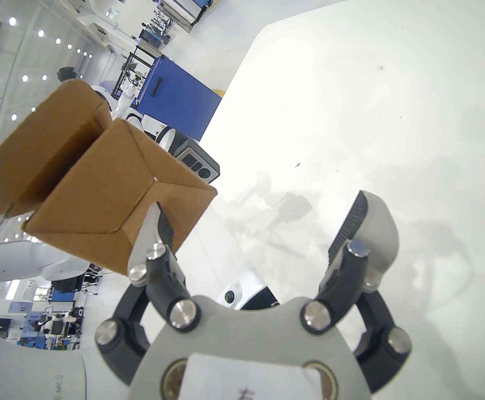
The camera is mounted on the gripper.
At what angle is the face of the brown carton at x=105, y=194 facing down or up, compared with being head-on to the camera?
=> Down by 18°.
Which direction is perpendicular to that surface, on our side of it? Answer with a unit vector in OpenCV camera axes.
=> x=0.68, y=0.32, z=-0.66
